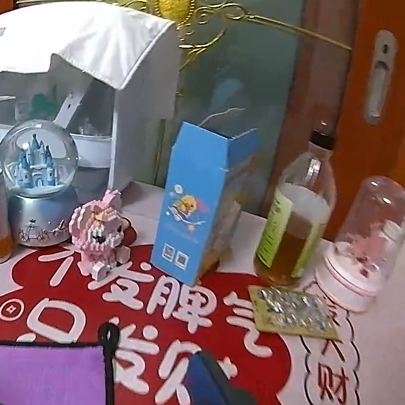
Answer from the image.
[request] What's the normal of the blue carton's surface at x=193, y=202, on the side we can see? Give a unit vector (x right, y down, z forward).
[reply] (-0.47, 0.30, -0.83)
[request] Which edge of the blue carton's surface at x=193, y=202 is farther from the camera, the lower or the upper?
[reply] The lower edge.
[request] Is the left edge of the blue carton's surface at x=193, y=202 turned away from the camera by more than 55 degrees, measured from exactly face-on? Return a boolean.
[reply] False
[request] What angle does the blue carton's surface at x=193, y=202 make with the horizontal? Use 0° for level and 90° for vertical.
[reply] 90 degrees.
